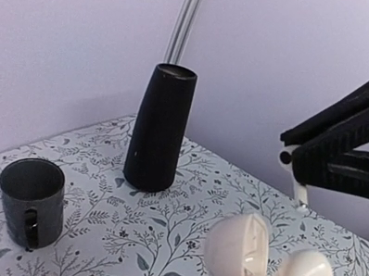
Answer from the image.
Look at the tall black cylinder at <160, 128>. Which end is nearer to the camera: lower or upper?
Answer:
upper
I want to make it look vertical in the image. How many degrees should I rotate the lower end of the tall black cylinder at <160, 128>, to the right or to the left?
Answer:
turn it right by 13 deg
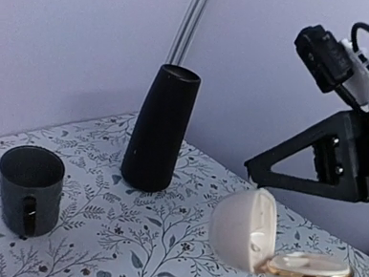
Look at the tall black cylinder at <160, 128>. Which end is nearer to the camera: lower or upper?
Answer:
upper
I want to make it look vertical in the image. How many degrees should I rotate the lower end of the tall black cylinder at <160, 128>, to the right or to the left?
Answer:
turn it right by 20 deg
